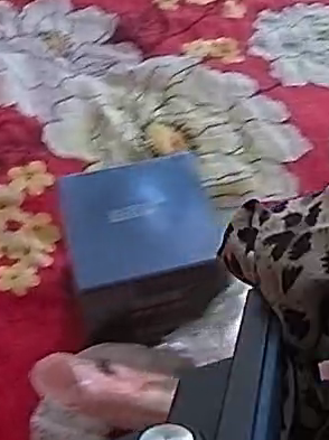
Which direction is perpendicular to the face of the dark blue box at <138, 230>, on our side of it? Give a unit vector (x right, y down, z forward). x=-0.04, y=-0.62, z=-0.78
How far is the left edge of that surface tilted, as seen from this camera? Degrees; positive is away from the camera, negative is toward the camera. 5
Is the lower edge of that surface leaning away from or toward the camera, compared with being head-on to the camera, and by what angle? 38° toward.
